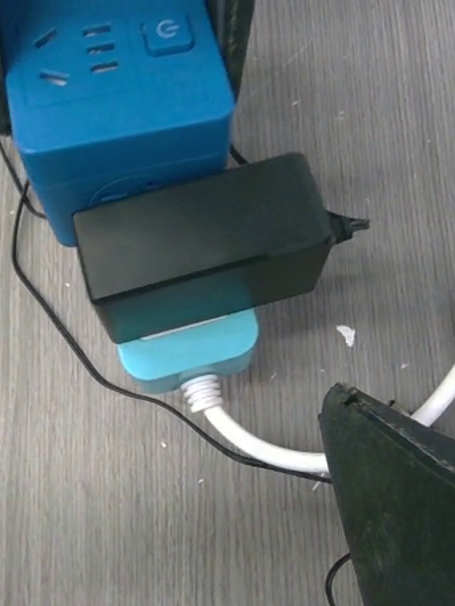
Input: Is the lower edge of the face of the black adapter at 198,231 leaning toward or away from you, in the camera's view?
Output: toward
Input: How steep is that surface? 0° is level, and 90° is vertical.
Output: 10°
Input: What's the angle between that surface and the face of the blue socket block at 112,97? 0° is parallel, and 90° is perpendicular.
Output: 3°
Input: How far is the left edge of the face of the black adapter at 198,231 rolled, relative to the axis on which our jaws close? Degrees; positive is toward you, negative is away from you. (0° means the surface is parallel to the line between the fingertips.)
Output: -4
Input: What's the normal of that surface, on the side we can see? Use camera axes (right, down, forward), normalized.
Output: x=0.05, y=-0.27, z=-0.96
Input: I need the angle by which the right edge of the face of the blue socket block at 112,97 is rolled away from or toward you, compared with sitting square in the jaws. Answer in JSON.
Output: {"direction": "toward", "degrees": 2}
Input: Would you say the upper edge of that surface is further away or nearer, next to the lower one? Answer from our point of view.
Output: further away
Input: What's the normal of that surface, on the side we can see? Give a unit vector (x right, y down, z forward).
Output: x=0.07, y=-0.31, z=-0.95
